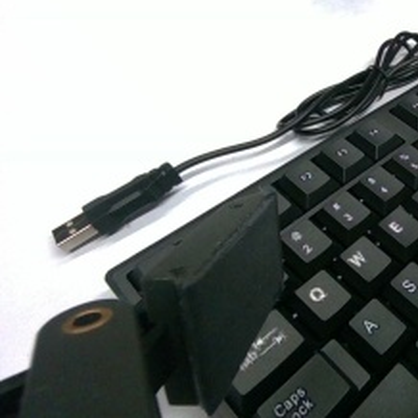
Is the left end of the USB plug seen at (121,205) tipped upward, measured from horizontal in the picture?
No.
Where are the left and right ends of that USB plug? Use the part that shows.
(58,244) and (176,171)
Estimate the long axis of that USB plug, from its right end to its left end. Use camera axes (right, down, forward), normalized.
(-0.79, 0.60, -0.12)
